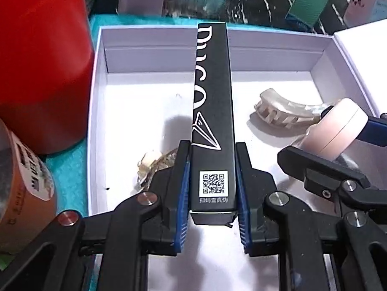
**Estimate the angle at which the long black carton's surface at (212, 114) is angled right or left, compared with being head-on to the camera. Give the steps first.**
Normal (right, down, forward): x=-0.09, y=-0.46, z=-0.88
Result: left by 2 degrees

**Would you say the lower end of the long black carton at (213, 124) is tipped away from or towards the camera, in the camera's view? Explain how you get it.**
Ends: lower (214, 224); upper (211, 23)
Axis, upper to lower (right, down, forward): x=-0.03, y=0.89, z=-0.45
Result: towards

